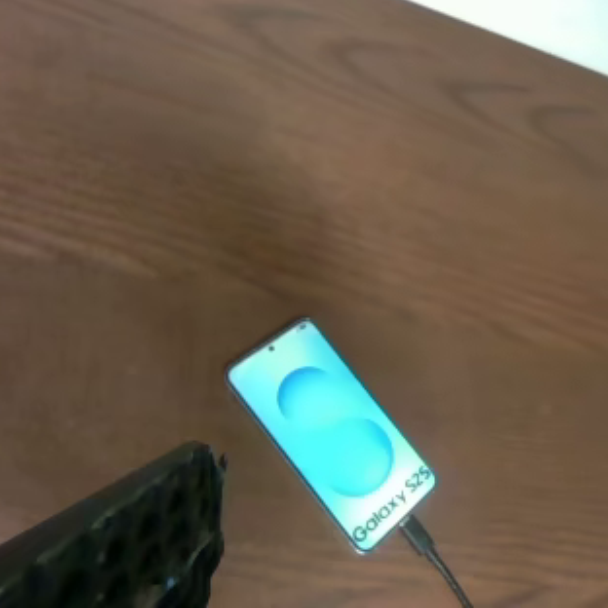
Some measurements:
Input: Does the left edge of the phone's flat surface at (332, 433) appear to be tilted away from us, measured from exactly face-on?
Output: No.
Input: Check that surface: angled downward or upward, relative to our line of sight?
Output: Upward.
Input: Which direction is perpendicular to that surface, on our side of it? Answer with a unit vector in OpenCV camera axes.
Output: [0.16, -0.36, -0.92]
